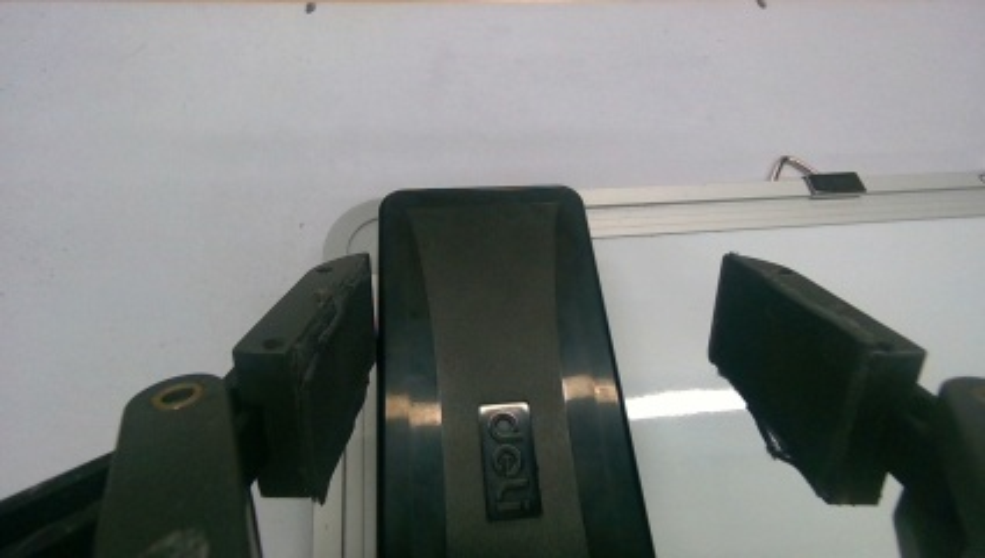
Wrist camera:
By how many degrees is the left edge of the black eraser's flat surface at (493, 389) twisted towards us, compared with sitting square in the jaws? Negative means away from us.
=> 3
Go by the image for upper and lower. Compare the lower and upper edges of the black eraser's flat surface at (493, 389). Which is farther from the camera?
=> upper
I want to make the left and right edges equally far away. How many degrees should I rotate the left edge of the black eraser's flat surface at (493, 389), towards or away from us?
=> turn it away from us by 3°
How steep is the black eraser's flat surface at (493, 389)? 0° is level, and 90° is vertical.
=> 1°
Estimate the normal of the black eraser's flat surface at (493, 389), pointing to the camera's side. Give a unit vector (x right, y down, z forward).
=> x=0.05, y=-0.45, z=-0.89
